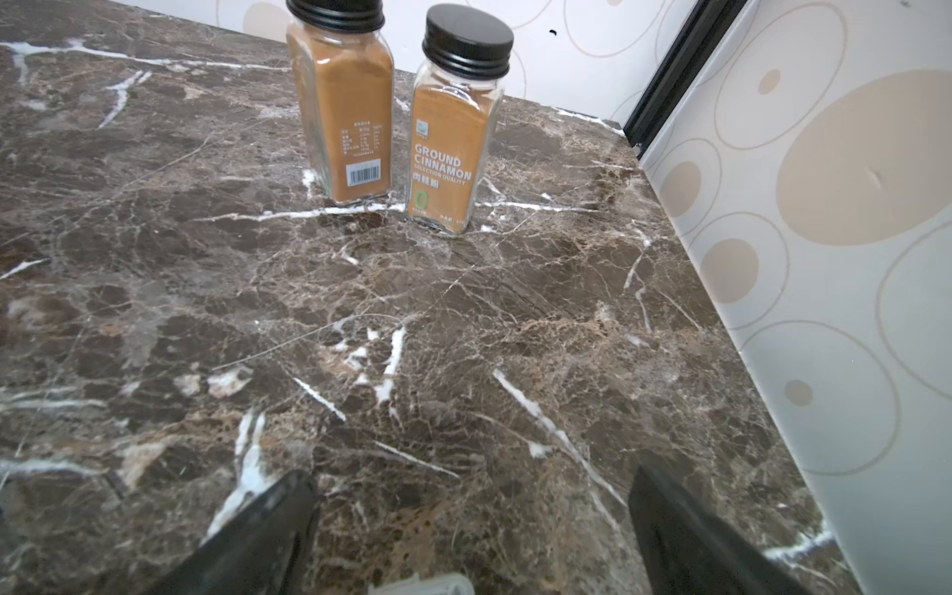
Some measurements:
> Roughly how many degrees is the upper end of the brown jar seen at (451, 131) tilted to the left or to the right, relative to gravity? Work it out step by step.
Ends: upper (474, 8); lower (432, 229)
Axis, lower to upper (right, down, forward): x=0.25, y=-0.61, z=-0.75
Up: x=0.23, y=-0.57, z=-0.79
Result: 1° to the right.
